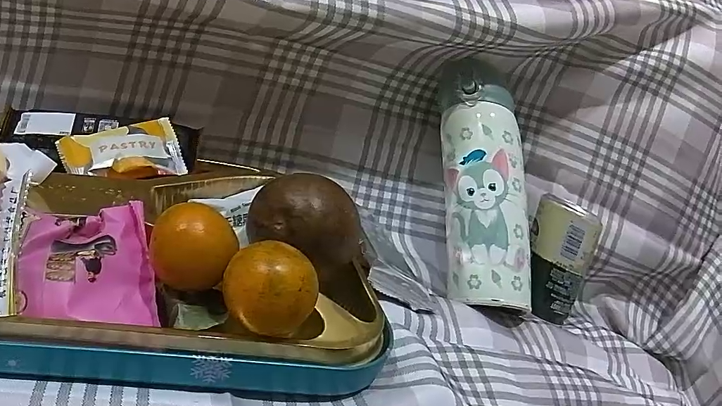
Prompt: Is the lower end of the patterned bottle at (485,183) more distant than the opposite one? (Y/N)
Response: N

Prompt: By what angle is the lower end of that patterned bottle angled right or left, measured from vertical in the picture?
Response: 5° right.

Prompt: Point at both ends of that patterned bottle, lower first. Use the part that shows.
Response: (490,310) and (467,58)

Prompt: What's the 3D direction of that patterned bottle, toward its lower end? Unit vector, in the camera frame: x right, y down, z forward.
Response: x=-0.01, y=0.95, z=-0.32

